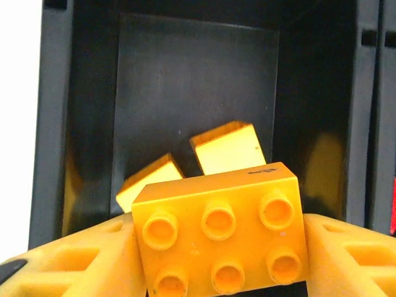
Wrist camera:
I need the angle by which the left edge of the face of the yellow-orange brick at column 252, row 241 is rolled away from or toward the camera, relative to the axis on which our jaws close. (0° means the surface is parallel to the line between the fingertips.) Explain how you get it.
Normal (right, down, forward): [-0.02, 0.20, -0.98]
Line between the fingertips: [1.00, -0.01, -0.10]
Result: 4 deg toward the camera
